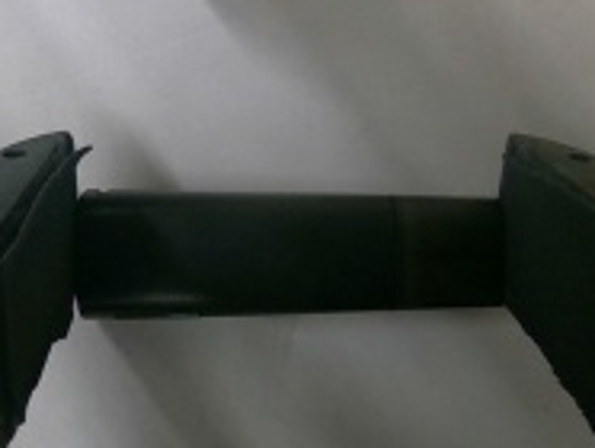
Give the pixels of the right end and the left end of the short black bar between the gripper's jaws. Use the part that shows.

(503, 255) and (74, 255)

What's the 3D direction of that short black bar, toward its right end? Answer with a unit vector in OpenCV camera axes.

(0.99, 0.00, 0.11)

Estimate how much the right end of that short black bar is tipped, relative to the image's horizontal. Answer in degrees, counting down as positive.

0

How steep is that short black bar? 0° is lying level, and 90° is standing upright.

2°

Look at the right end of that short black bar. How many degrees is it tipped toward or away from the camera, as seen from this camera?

Away from the camera by 6°

